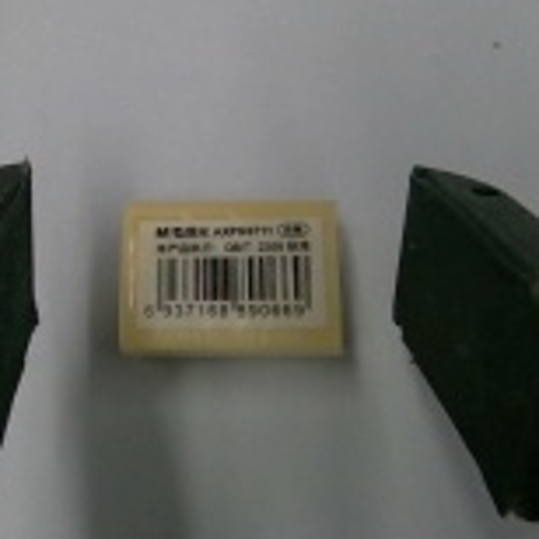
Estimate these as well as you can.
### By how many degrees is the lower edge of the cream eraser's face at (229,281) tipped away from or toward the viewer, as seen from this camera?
toward by 8 degrees

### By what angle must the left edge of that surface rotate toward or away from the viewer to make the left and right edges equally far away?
0 degrees

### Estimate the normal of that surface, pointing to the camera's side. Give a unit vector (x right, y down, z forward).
(0.06, -0.16, -0.99)

